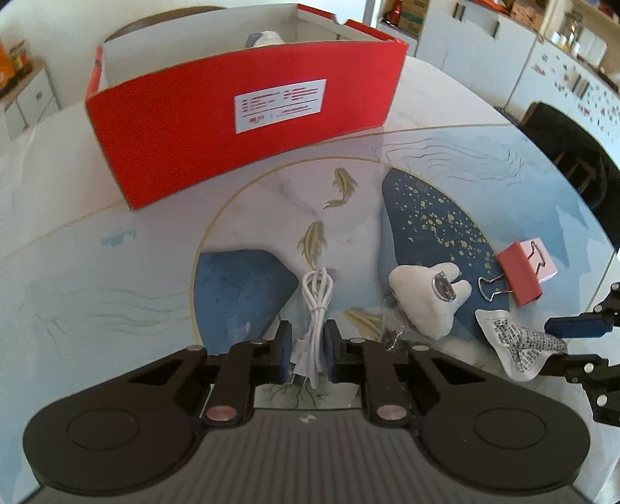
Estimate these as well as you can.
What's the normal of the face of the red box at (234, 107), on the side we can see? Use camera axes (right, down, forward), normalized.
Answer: x=0.53, y=0.77, z=-0.37
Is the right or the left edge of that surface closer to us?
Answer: Left.
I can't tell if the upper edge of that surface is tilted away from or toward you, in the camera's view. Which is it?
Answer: Toward.
